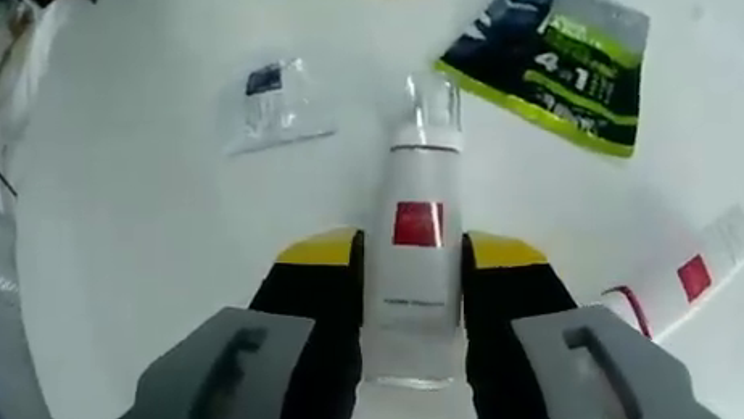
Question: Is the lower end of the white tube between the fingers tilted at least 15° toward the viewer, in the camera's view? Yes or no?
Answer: yes

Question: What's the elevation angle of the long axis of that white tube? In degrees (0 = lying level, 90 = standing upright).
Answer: 1°

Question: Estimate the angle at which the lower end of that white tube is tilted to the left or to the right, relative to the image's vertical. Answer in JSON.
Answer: {"direction": "left", "degrees": 6}

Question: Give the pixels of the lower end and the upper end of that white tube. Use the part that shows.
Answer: [402, 386] and [432, 79]

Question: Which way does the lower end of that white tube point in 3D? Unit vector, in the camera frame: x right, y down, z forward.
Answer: (-0.16, 0.91, -0.39)

